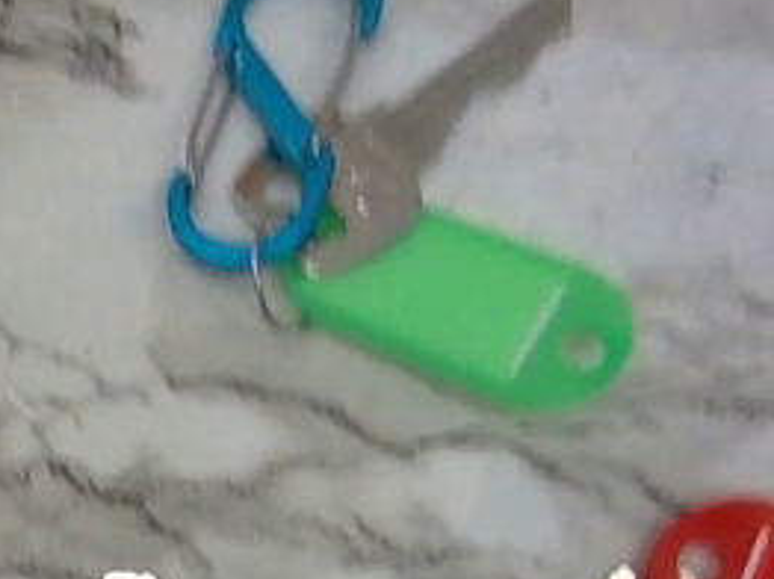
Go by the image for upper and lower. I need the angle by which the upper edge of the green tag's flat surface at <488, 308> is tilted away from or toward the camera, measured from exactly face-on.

Away by 21°.

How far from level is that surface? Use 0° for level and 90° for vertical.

5°.

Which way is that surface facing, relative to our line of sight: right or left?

Right.

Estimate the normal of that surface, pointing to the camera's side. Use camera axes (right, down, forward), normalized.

(0.17, -0.36, -0.92)

